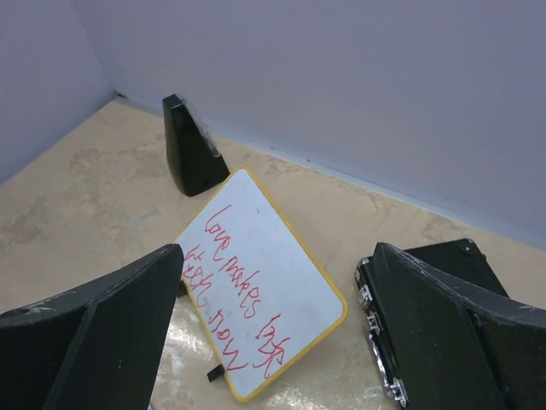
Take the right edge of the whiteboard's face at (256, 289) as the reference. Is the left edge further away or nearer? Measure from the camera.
further away

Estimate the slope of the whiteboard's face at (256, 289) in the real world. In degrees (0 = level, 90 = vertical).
38 deg

